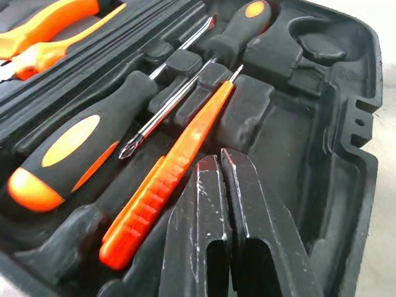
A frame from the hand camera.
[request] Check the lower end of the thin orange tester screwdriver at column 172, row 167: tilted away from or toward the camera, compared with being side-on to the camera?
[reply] toward
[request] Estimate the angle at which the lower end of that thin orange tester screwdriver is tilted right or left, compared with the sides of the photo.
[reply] 34° left
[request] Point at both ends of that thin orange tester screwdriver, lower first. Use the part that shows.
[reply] column 105, row 265 and column 232, row 77
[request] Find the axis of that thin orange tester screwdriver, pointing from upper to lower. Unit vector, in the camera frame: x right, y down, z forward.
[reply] x=-0.47, y=0.73, z=-0.50
